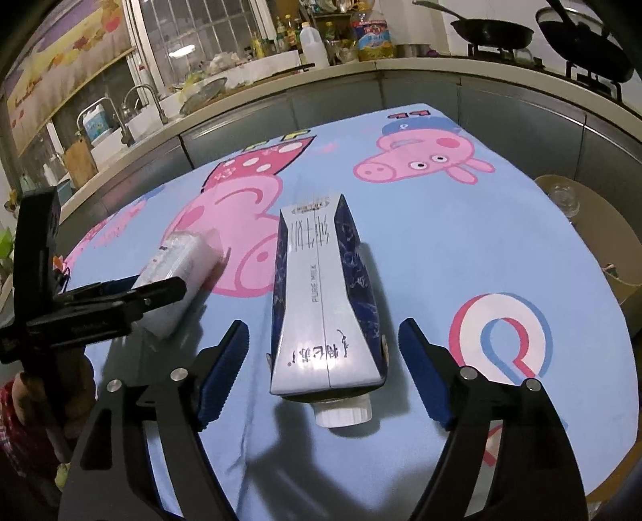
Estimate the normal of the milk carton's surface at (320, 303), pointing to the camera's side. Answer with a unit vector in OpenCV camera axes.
[-0.24, -0.64, -0.73]
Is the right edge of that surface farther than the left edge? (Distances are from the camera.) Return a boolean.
false
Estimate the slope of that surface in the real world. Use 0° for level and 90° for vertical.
1 degree
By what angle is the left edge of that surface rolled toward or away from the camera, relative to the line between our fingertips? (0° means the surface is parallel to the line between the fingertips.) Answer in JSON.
{"direction": "away", "degrees": 14}
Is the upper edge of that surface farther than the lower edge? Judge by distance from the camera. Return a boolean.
true
